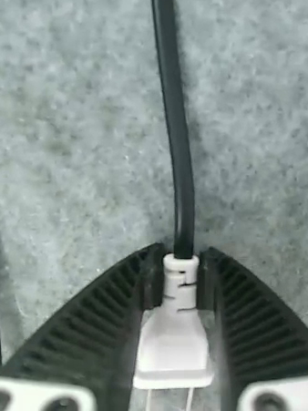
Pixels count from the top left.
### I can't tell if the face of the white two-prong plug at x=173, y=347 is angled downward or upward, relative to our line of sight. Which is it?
Down

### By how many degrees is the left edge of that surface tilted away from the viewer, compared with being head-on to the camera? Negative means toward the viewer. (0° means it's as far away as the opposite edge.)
-3

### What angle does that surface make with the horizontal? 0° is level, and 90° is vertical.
11°

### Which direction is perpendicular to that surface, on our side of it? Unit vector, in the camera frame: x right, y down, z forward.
x=0.00, y=0.08, z=-1.00

